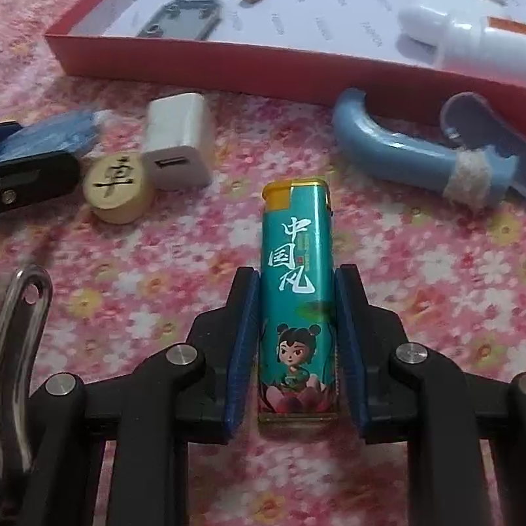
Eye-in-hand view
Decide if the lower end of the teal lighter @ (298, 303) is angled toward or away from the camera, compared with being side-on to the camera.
Toward

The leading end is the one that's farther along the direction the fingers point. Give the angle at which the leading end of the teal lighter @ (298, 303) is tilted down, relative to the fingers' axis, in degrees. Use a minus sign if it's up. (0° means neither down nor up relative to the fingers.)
-41

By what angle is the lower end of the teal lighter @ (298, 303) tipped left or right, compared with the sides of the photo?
0°

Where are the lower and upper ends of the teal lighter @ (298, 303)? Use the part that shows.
(298, 426) and (297, 178)

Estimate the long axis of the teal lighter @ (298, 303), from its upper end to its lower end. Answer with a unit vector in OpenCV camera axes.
[-0.04, 0.93, -0.37]

